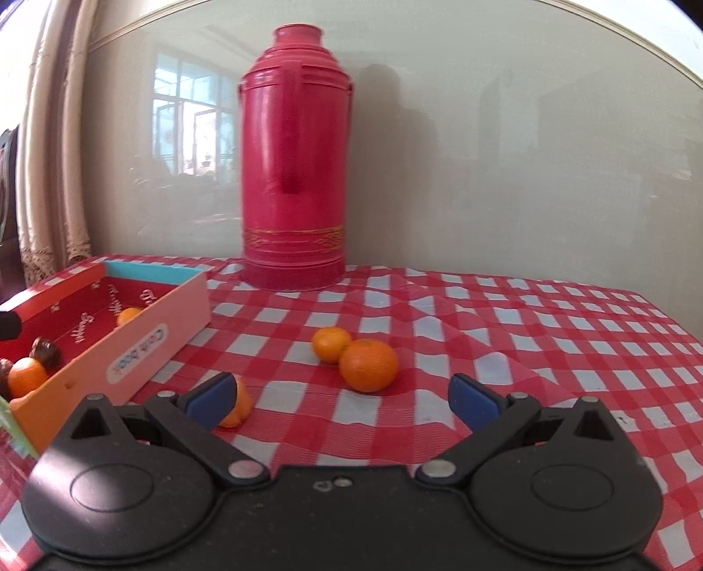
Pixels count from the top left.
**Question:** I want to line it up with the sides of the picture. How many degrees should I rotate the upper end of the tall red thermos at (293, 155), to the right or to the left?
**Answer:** turn it to the left by 2 degrees

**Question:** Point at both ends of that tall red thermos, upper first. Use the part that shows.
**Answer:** (300, 23) and (293, 290)

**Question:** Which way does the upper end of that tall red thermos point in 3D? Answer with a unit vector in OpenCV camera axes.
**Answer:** (0.06, -0.91, -0.41)

